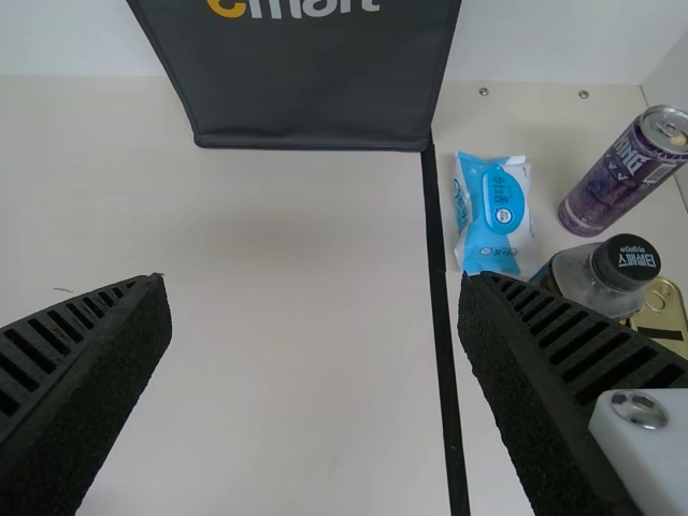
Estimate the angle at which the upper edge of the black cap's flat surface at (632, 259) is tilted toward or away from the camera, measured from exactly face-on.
27 deg away from the camera

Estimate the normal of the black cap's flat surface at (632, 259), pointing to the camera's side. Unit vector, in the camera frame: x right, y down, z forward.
x=-0.02, y=-0.39, z=-0.92

